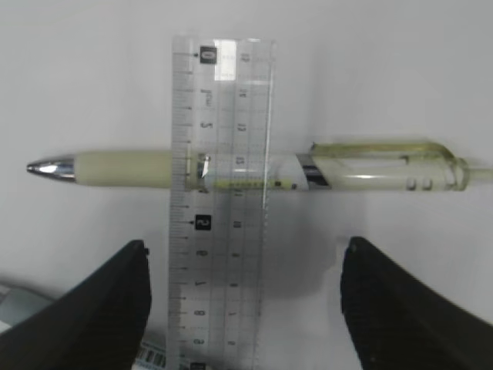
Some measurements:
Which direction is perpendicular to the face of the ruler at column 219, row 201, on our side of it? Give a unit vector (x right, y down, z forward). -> x=0.05, y=0.17, z=-0.98
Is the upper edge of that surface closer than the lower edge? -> Yes.
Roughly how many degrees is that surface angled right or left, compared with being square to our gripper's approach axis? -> 2 deg right.
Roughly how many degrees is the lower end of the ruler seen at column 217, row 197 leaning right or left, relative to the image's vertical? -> 2 deg left.
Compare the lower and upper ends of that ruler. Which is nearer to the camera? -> The upper end.
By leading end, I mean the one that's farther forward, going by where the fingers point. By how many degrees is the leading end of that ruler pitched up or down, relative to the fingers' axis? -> 73 deg up.
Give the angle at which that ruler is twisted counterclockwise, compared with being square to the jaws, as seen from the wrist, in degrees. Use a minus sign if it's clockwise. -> -2
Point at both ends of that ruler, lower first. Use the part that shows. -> column 212, row 369 and column 221, row 37
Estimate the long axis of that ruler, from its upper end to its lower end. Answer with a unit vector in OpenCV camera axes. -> x=-0.04, y=0.98, z=0.17
